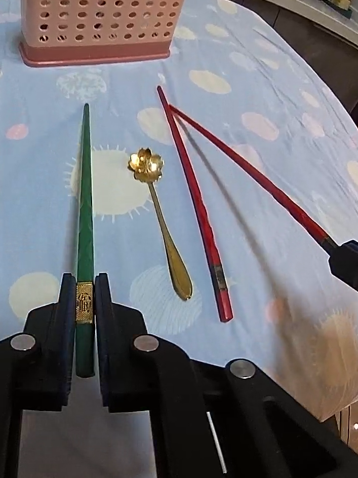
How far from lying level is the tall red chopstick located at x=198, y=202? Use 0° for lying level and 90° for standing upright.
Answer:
1 deg
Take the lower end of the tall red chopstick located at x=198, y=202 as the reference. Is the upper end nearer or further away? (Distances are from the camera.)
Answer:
further away
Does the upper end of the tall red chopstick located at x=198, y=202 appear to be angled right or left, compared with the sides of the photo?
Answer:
left
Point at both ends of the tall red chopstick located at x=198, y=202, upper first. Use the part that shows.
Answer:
x=158, y=85 and x=227, y=321
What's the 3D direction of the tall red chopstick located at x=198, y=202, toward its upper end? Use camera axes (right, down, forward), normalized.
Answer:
[-0.20, -0.88, 0.42]
